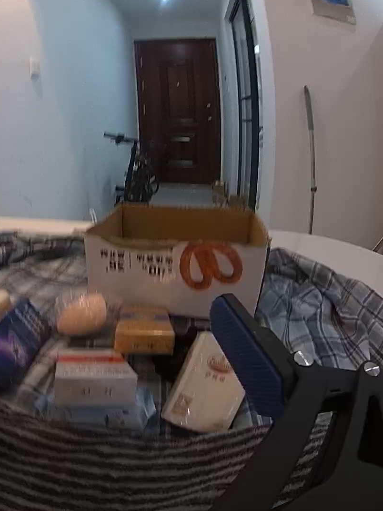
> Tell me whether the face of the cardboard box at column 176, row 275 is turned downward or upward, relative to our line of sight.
Down
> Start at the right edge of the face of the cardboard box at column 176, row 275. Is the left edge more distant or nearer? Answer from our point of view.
More distant
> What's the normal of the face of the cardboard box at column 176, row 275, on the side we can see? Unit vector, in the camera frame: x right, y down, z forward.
[-0.14, 0.38, -0.91]
